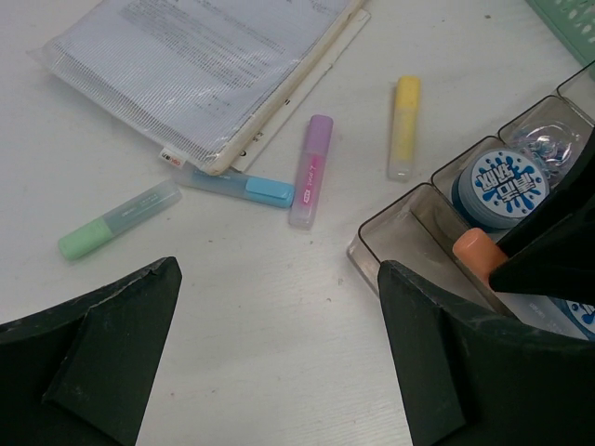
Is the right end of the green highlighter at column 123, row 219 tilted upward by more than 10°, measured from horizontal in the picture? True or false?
True
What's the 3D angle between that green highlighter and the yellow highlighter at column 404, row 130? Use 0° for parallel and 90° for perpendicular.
46°
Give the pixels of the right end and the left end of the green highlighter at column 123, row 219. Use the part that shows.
column 178, row 188 and column 61, row 253
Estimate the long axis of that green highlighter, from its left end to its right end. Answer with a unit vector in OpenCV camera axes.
[0.79, -0.52, 0.33]
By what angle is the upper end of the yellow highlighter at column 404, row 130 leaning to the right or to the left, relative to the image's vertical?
To the right by 6°
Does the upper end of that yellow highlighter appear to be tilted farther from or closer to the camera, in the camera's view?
Farther from the camera
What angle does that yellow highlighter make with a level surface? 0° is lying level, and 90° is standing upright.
6°
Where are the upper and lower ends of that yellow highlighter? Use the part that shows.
column 409, row 76 and column 399, row 181
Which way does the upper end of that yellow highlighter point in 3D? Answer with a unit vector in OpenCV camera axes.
[0.16, -0.96, 0.23]
